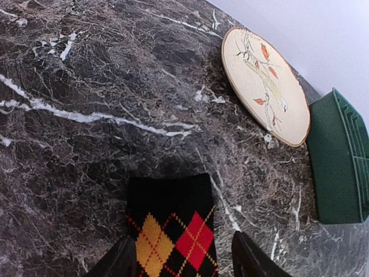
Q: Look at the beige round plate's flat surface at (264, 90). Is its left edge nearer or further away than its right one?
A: nearer
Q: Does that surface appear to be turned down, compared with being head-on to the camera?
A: nope
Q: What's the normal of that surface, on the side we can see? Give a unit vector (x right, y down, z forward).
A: x=0.47, y=-0.31, z=-0.83
